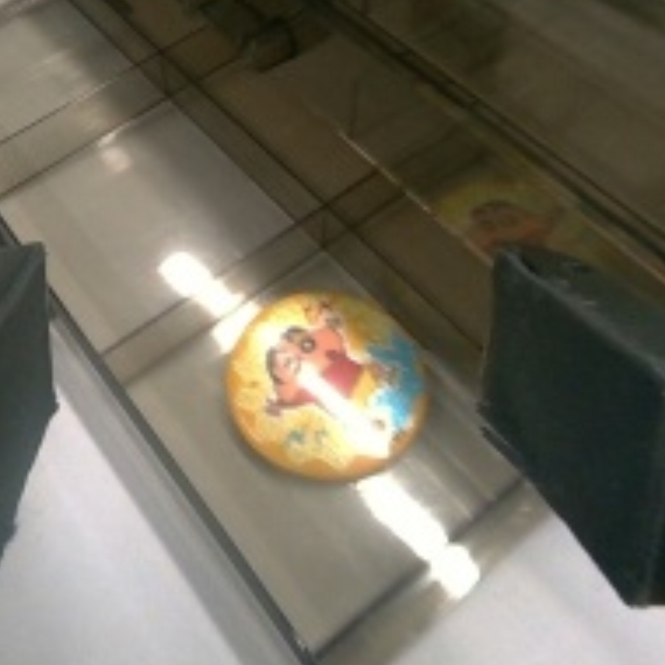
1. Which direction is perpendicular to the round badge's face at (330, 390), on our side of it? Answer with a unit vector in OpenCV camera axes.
[0.08, -0.43, -0.90]
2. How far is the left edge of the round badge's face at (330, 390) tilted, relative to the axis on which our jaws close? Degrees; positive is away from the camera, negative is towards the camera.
4
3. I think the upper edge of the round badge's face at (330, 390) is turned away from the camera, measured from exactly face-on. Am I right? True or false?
true
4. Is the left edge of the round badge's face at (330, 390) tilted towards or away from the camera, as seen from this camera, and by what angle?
towards by 5 degrees
